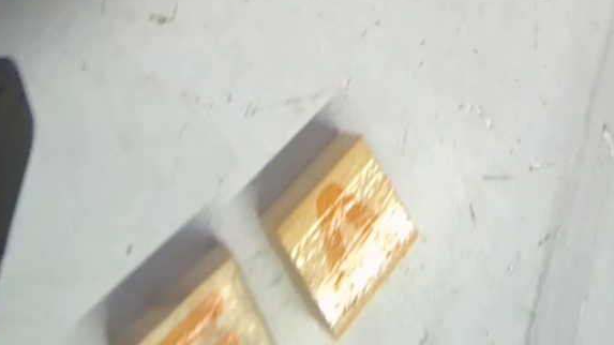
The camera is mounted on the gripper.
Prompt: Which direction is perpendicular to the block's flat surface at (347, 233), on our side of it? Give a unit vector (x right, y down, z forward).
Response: x=0.34, y=0.12, z=-0.93

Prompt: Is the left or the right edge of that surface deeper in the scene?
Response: right

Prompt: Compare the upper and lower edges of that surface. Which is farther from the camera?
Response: lower

